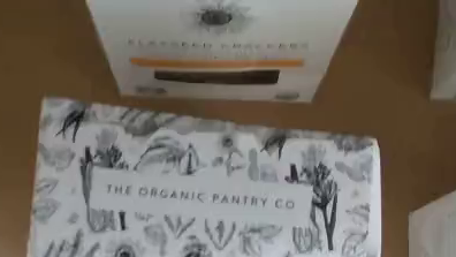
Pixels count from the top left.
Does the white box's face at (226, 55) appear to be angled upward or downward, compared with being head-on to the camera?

down

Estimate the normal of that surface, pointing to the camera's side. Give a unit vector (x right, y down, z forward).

x=-0.01, y=0.96, z=-0.28

